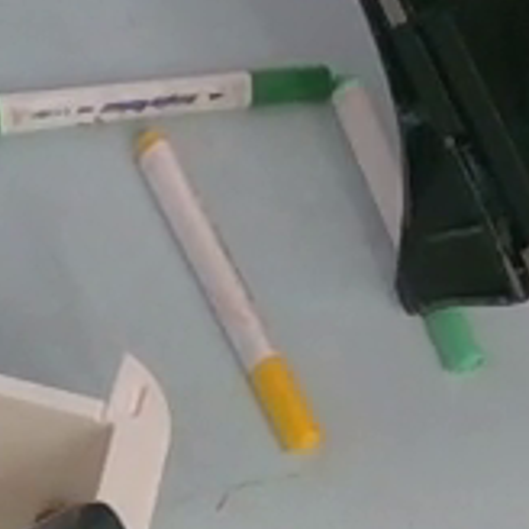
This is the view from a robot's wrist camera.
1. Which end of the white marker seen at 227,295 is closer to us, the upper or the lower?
The lower end
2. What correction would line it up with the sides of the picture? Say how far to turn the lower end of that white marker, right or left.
Turn it 27° left
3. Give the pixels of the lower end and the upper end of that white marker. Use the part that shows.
308,451 and 143,133
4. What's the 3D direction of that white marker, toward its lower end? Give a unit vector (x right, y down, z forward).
[0.42, 0.80, -0.43]
